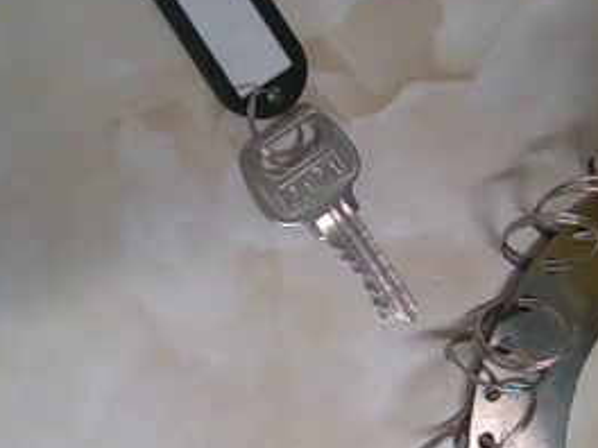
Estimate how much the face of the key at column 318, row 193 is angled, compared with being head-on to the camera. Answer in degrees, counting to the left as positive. -20
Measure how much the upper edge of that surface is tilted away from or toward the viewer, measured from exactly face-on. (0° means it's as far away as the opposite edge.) away by 2 degrees
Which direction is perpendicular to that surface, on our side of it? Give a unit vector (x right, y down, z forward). [0.33, -0.01, -0.94]
